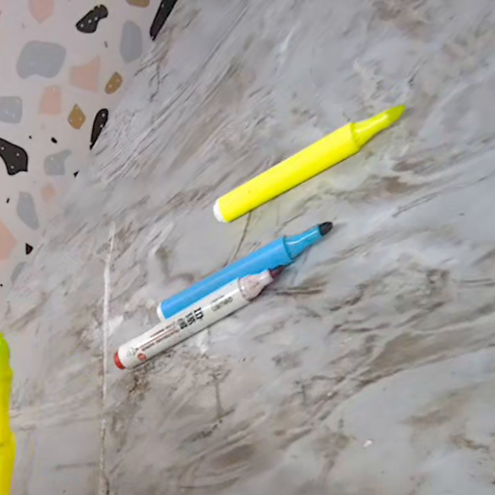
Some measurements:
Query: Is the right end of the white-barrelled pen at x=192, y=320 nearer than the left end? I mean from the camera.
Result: Yes
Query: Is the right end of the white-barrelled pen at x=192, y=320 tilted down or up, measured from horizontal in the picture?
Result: Up
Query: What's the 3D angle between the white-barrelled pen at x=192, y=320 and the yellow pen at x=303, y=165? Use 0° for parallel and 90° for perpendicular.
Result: 7 degrees
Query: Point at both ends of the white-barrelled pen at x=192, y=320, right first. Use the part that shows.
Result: x=273, y=274 and x=116, y=363
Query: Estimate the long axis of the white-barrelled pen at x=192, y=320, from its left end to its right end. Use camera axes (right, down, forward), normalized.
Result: (0.83, -0.44, -0.35)
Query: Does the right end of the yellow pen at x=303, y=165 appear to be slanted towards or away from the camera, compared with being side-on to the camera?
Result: Towards the camera
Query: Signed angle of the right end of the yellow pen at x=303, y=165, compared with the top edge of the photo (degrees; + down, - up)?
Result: -29
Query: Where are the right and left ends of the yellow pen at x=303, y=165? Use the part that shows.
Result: x=405, y=108 and x=215, y=215
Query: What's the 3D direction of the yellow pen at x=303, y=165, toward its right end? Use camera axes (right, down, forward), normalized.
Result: (0.83, -0.34, -0.44)
